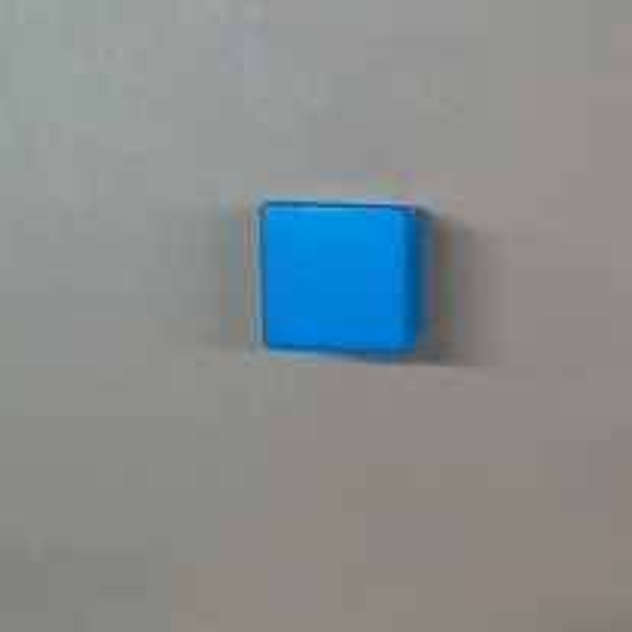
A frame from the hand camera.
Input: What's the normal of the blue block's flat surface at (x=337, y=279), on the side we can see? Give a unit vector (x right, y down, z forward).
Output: x=-0.15, y=0.11, z=-0.98
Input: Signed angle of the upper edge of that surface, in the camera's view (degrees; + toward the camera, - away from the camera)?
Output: 5
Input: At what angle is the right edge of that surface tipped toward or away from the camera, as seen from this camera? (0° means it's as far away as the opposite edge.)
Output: 7 deg toward
